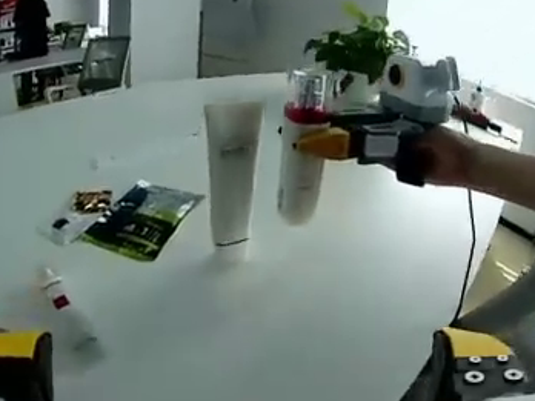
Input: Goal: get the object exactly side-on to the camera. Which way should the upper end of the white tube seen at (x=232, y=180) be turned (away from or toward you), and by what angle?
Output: turn it away from me by 28°
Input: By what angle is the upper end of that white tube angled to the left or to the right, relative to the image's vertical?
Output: right by 2°
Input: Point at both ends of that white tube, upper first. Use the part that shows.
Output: (x=235, y=101) and (x=229, y=258)
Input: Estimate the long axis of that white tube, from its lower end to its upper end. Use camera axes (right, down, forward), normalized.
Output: x=0.08, y=-0.86, z=-0.50
